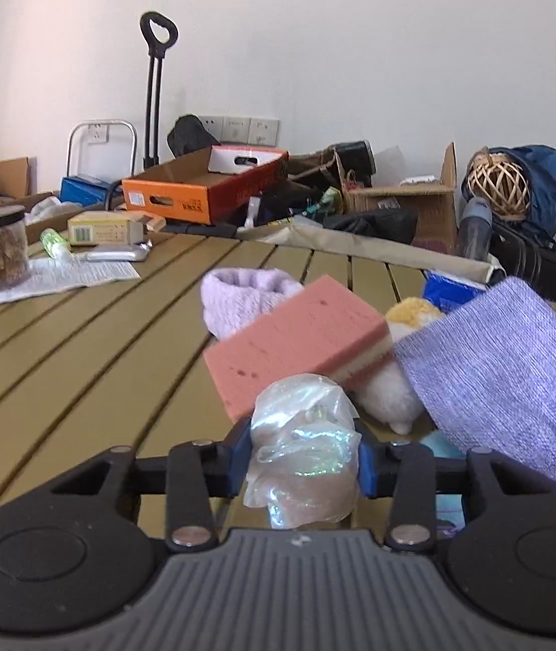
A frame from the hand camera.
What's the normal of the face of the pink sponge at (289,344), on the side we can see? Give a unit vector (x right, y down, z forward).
[-0.39, -0.71, -0.58]
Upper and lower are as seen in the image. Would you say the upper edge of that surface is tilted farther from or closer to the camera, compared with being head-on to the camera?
farther
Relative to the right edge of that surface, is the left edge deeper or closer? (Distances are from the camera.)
deeper
